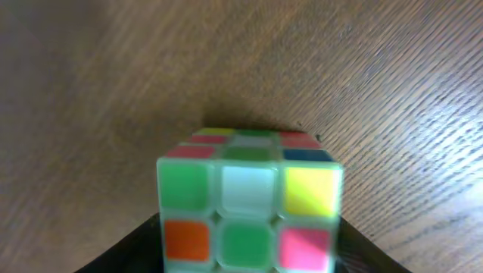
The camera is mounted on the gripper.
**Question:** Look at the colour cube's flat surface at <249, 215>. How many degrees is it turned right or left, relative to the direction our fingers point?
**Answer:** left by 5 degrees

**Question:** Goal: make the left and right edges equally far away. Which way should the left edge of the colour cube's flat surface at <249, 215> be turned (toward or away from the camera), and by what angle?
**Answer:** turn it toward the camera by 4 degrees

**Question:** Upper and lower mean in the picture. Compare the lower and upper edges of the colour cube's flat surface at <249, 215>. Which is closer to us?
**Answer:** the upper edge

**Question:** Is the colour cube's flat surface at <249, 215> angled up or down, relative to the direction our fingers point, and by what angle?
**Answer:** up by 17 degrees

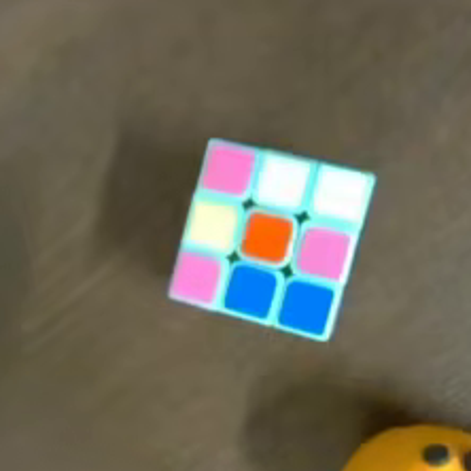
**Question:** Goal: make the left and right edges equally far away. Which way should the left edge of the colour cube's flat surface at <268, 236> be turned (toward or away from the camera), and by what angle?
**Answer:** turn it toward the camera by 6 degrees

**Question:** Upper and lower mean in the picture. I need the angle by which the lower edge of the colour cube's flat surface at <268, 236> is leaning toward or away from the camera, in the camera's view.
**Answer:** toward the camera by 3 degrees

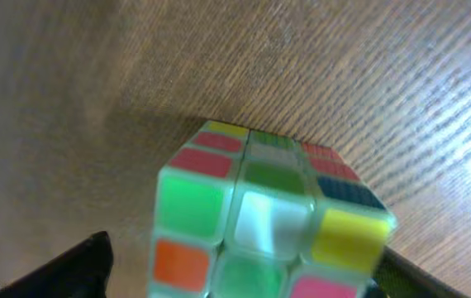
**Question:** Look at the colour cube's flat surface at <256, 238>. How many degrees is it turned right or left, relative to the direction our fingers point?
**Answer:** left by 8 degrees

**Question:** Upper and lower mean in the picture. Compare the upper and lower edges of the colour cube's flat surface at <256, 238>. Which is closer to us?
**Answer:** the upper edge

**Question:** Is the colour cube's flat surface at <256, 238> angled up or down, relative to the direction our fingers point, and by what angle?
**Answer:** up by 8 degrees

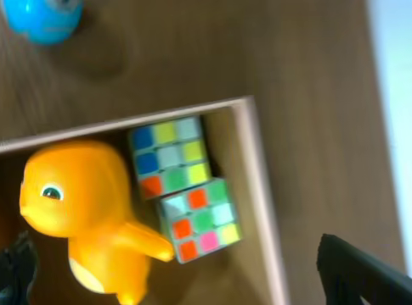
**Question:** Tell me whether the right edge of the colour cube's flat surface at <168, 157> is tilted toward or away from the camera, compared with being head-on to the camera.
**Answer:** away from the camera

